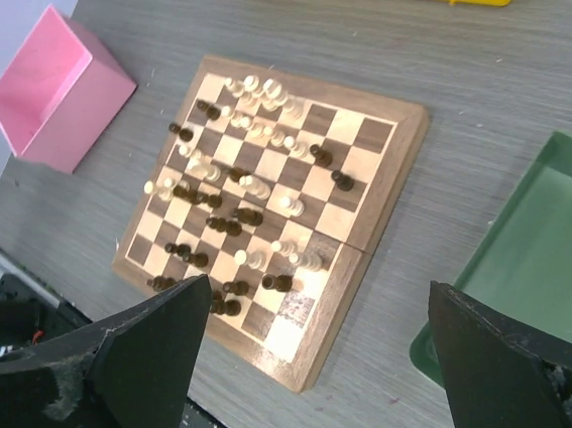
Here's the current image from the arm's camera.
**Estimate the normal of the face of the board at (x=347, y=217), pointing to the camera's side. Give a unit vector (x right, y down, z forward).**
x=-0.47, y=-0.23, z=-0.85

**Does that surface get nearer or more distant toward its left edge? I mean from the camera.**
More distant.

